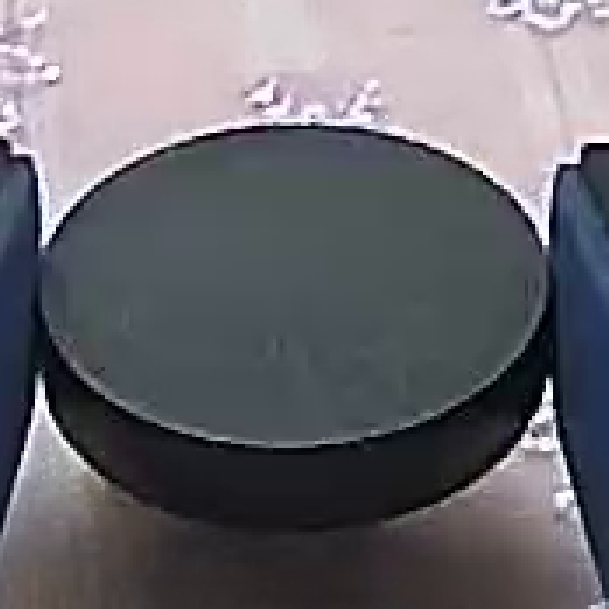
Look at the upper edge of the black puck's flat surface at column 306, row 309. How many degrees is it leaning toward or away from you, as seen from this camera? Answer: Away by 43°.
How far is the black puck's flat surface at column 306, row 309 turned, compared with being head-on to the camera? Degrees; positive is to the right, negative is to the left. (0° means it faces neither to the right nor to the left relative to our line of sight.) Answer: 0
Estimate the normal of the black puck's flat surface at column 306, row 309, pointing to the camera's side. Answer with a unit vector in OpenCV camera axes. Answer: [-0.01, -0.68, -0.73]
